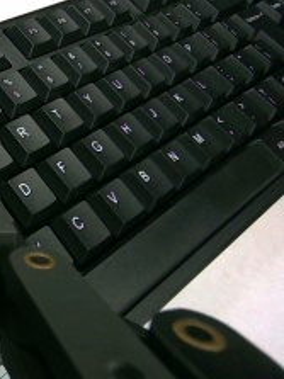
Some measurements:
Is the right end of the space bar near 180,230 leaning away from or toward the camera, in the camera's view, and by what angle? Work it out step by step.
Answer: Ends: right 275,150; left 102,297
Axis, left to right (right, down, forward): x=0.51, y=-0.43, z=0.74
Result: 51° away.
